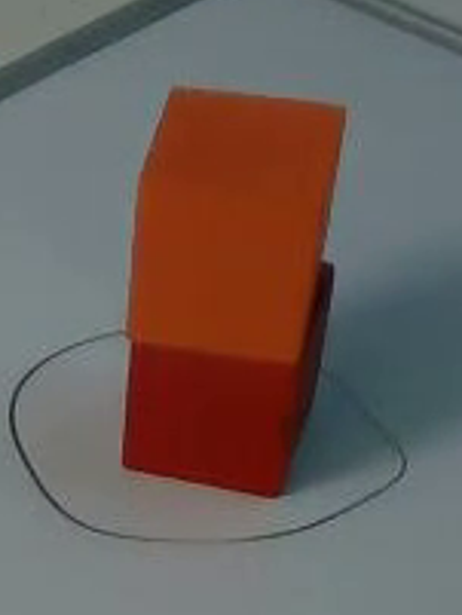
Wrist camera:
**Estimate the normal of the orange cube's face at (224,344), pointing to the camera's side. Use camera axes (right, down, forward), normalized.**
(-0.19, 0.58, -0.79)

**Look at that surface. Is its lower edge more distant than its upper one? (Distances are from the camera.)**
Yes

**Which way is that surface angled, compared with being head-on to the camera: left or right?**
Left

